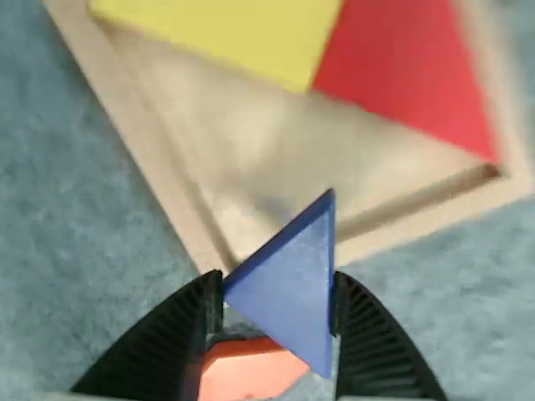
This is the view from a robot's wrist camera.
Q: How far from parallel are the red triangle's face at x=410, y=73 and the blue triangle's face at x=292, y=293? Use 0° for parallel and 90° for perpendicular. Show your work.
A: Normal (right, down, forward): (0.02, 0.27, -0.96)
Other normal: (-0.10, 0.34, -0.93)
Result: 8 deg
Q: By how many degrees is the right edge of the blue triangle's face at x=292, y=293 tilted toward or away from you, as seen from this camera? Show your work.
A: Normal (right, down, forward): (-0.10, 0.34, -0.93)
Result: 3 deg toward
